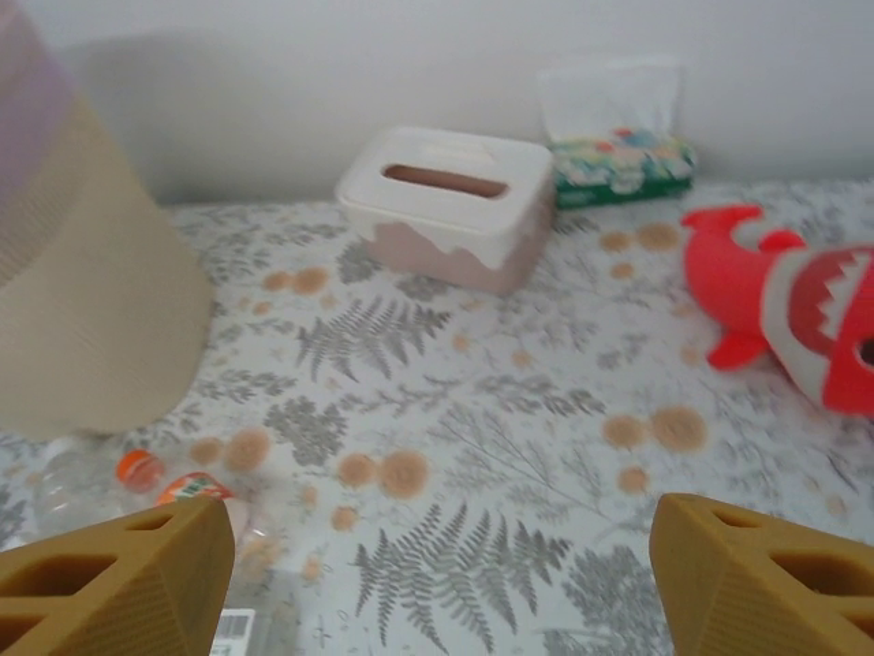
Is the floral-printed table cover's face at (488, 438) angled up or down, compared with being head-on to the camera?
up
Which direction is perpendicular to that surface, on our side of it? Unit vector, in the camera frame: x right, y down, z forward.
(-0.20, -0.58, -0.79)
